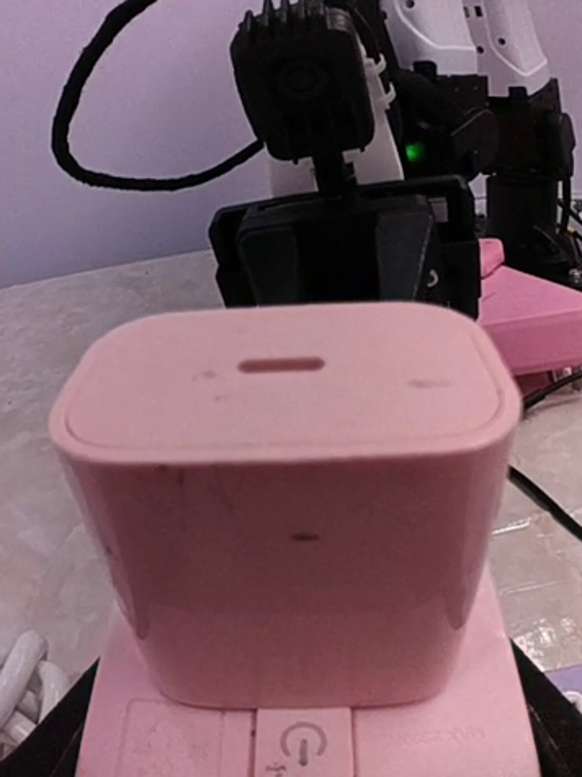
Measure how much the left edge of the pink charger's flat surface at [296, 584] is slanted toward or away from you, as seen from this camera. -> away from me by 1 degree
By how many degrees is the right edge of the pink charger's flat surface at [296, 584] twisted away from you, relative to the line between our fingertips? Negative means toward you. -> -1
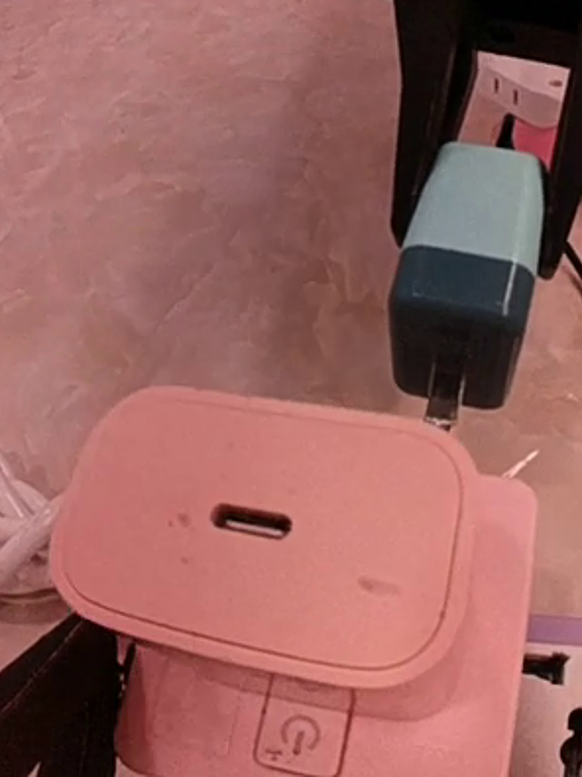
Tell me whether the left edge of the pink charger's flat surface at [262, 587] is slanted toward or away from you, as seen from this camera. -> away from me
